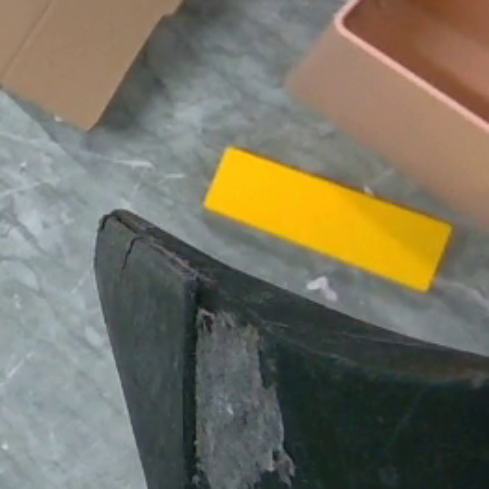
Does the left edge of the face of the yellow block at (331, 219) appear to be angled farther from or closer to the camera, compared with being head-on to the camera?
Closer

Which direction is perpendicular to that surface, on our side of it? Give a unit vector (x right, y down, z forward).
[0.14, -0.01, -0.99]

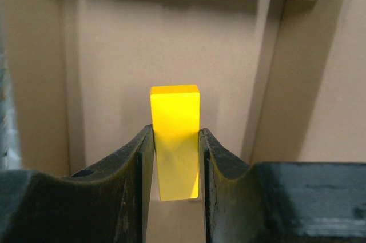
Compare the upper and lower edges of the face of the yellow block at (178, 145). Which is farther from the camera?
Lower

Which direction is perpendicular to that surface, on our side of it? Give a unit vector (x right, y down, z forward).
[0.08, 0.50, -0.86]

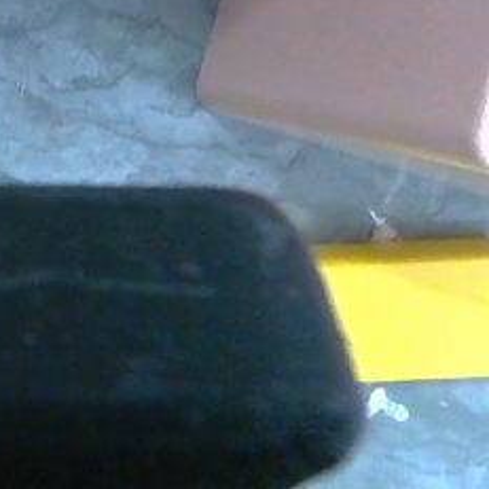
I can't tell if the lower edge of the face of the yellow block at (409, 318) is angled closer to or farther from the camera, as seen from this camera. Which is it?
Farther

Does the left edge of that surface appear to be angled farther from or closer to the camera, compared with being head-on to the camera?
Closer

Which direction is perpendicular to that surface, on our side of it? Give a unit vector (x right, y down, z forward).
[0.47, 0.24, -0.85]

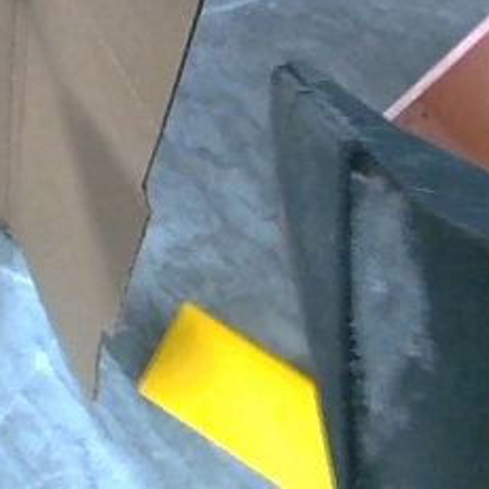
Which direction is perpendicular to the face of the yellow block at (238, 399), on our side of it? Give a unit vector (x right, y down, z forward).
[0.00, -0.02, -1.00]

